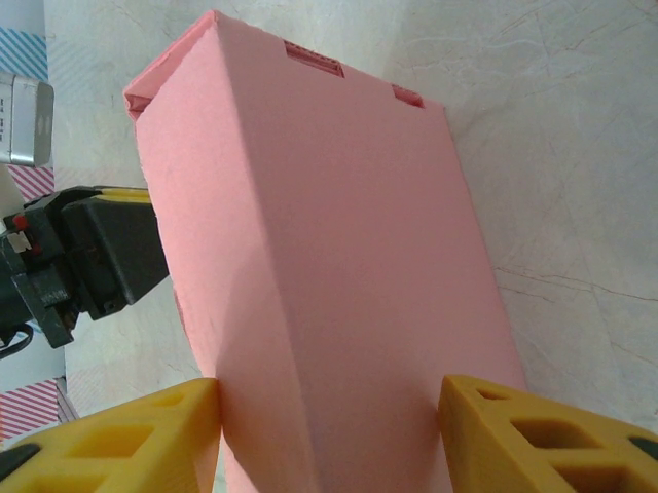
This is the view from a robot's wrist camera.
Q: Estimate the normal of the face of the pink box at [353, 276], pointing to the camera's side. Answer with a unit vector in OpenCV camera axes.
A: [0.70, -0.25, -0.67]
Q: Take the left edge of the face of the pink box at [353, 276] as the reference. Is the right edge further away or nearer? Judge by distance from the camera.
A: further away
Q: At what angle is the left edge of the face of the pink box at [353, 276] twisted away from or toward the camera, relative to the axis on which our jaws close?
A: 44° toward
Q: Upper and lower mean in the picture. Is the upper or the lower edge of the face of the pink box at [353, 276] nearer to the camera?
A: lower
